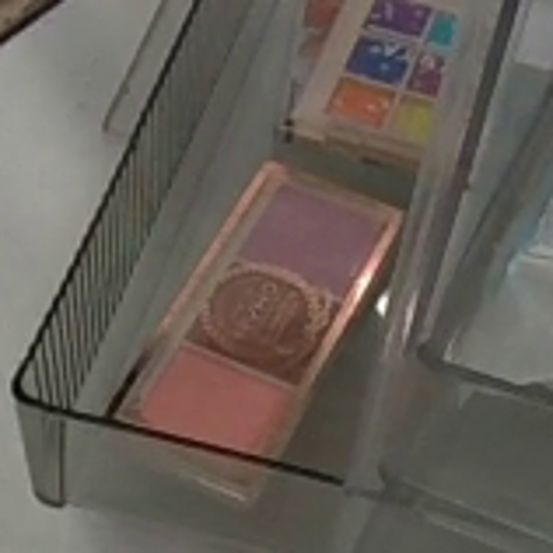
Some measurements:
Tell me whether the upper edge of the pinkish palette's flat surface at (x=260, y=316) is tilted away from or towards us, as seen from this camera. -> Away
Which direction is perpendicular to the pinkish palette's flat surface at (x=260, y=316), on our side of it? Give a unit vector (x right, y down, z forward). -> x=0.03, y=-0.63, z=-0.78
